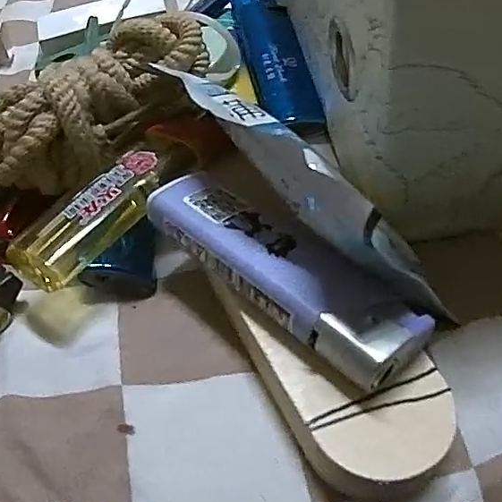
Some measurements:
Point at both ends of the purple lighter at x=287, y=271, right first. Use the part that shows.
x=413, y=362 and x=158, y=185
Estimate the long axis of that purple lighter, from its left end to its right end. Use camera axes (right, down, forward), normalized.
(0.70, 0.49, -0.52)
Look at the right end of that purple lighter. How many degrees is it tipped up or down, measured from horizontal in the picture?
35 deg down
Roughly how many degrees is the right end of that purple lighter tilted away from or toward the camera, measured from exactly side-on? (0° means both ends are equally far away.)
29 deg toward
